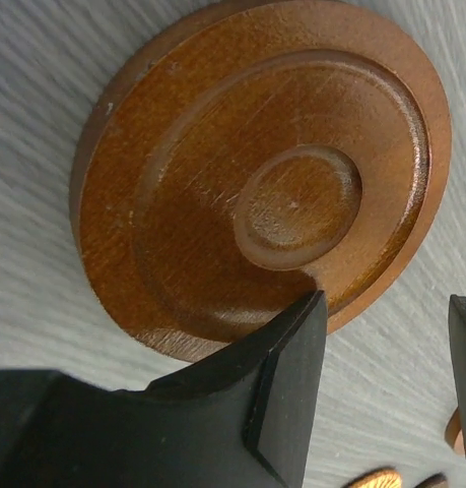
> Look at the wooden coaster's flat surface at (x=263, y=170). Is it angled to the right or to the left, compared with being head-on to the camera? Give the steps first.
Normal (right, down, forward): [0.35, 0.55, -0.76]
Result: right
